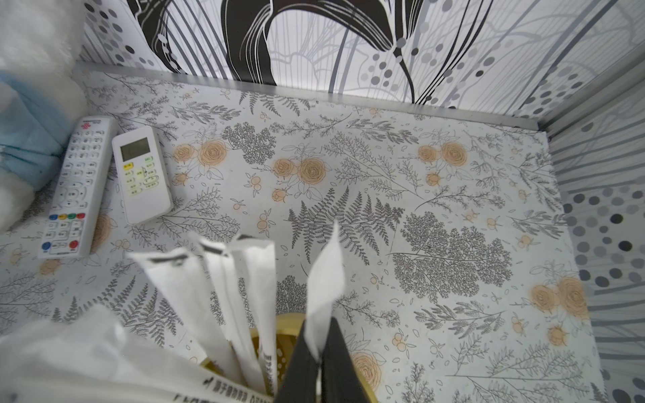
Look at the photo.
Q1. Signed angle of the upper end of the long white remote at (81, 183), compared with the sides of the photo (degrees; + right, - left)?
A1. 14

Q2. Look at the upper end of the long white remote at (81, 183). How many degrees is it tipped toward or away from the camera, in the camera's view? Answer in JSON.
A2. {"direction": "away", "degrees": 18}

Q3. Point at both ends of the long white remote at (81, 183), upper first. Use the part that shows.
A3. (98, 113) and (62, 258)

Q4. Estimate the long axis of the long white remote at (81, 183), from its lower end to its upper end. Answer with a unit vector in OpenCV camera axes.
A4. [-0.07, -0.95, 0.29]

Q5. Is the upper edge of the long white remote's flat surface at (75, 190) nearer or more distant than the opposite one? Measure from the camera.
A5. More distant

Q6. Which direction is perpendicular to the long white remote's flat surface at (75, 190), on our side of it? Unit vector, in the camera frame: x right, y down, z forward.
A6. [0.06, -0.30, -0.95]

